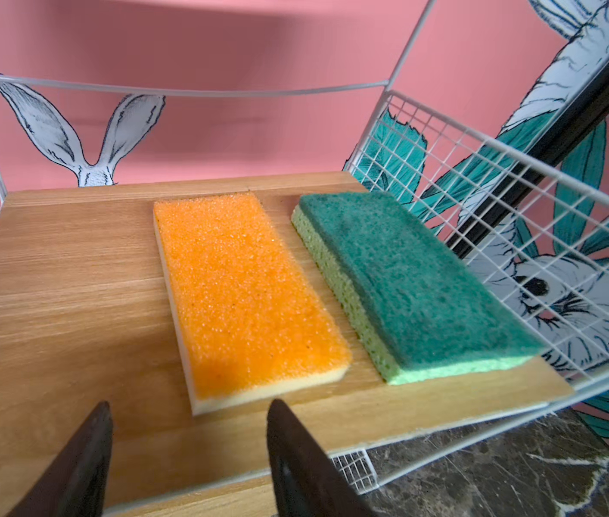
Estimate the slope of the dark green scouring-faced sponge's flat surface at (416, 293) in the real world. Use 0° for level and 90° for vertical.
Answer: 1°
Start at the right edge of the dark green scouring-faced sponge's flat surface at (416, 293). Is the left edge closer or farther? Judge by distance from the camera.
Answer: Closer
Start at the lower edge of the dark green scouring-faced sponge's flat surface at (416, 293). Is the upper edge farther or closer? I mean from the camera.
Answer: Farther
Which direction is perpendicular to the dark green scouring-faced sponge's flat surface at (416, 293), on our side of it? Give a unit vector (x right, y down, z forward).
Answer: (0.30, -0.70, -0.65)
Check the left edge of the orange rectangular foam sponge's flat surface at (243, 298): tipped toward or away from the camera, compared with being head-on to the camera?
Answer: Toward
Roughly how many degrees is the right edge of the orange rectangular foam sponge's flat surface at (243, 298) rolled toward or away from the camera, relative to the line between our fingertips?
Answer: 2° away
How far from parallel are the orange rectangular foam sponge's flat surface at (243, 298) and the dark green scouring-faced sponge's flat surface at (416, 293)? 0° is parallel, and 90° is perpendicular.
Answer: 1°
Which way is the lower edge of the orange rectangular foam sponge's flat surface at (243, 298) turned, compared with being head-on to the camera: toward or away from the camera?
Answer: Toward
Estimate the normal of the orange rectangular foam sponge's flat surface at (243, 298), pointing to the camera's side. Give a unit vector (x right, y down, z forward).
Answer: (0.31, -0.68, -0.67)
